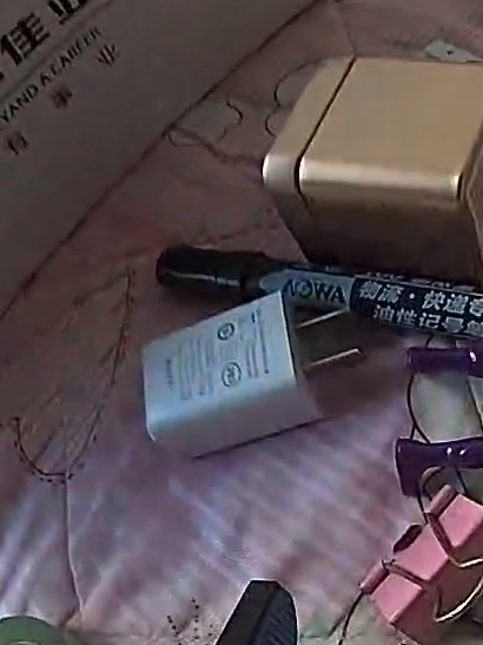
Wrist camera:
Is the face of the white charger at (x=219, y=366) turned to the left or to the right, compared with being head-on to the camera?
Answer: To the left.
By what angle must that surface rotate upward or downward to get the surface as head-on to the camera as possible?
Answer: Turn it 30 degrees downward.
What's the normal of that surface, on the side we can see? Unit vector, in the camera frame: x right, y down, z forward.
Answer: (-0.43, -0.50, -0.76)
